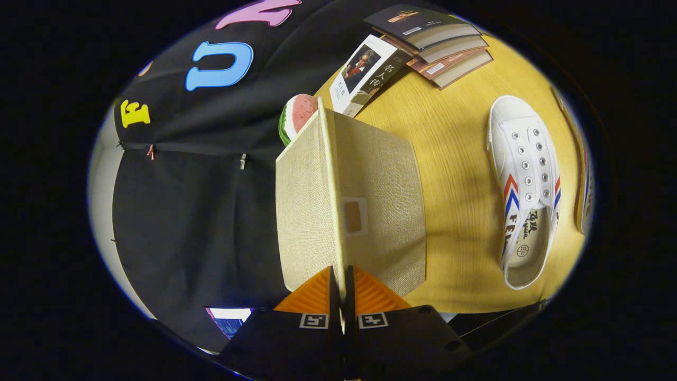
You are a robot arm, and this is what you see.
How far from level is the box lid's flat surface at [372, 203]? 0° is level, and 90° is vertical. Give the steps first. Normal (right, down, forward): x=0.61, y=-0.18, z=-0.77
Up: x=-0.84, y=0.00, z=-0.54
Result: 84°
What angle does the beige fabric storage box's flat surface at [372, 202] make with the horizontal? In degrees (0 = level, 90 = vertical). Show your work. Normal (right, down, forward): x=0.61, y=-0.18, z=-0.77
Up: x=-0.84, y=0.00, z=-0.54
Result: 84°
